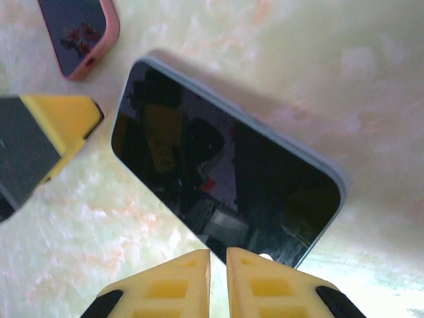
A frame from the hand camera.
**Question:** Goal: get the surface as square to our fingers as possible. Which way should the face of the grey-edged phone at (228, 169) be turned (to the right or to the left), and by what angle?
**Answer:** Turn it 33 degrees right

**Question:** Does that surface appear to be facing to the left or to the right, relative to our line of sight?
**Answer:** Left

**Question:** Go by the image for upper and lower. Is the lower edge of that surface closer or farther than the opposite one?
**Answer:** Farther

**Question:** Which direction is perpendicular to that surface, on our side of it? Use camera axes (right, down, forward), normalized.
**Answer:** [-0.53, 0.09, -0.84]

